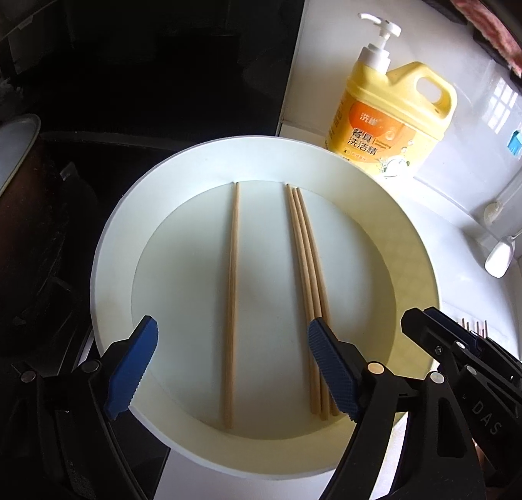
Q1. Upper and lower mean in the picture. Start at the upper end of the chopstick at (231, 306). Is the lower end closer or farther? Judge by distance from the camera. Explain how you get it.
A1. Ends: lower (226, 428); upper (236, 182)
Axis, upper to lower (right, down, forward): (0.02, 0.87, -0.50)
Result: closer

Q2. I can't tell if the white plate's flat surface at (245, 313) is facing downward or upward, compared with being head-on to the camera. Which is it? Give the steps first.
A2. Normal (right, down, forward): (0.19, -0.49, -0.85)
Result: upward

